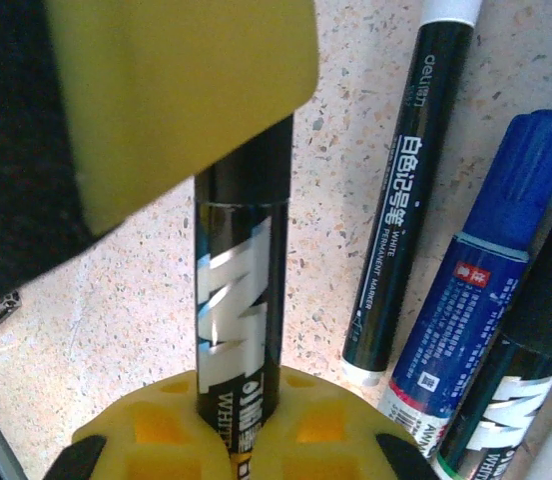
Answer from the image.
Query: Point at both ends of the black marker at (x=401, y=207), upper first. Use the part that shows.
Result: (x=455, y=0) and (x=354, y=382)
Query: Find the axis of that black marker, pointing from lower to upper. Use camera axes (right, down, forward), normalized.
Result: [0.19, -0.96, -0.19]
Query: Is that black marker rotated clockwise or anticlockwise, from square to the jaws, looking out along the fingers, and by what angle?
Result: 11° clockwise.
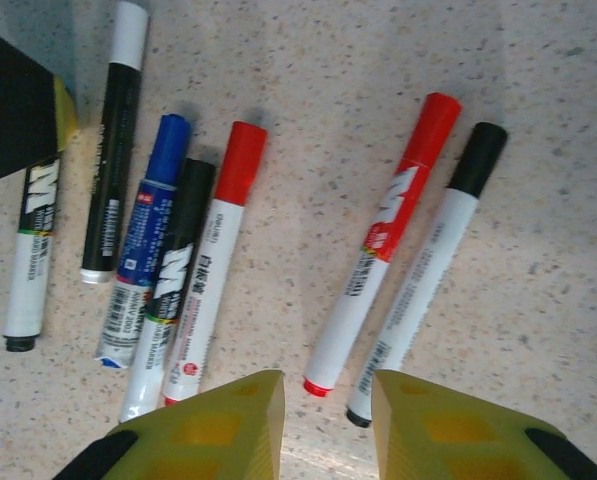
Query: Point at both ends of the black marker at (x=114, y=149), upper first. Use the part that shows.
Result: (x=134, y=4) and (x=96, y=283)
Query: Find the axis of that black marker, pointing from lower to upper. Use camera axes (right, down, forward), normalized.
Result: [0.15, -0.99, -0.03]
